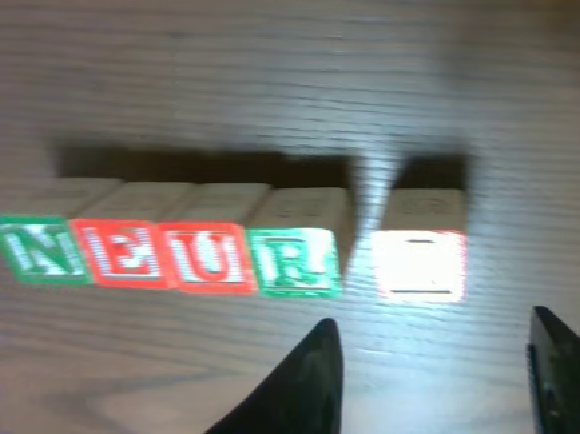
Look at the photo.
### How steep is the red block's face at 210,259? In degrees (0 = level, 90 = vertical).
1 degree

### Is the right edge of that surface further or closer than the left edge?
closer

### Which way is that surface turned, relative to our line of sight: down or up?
down

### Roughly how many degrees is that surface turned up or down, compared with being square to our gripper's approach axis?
down by 1 degree

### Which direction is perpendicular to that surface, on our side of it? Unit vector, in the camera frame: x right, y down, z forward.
x=-0.32, y=0.48, z=-0.82

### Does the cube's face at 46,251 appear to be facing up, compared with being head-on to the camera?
no

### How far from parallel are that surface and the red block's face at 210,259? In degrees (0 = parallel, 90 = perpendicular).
2 degrees

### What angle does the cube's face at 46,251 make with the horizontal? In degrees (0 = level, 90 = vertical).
2 degrees

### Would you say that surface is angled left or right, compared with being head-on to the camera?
left

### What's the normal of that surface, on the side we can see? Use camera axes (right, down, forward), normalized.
x=-0.29, y=0.51, z=-0.81

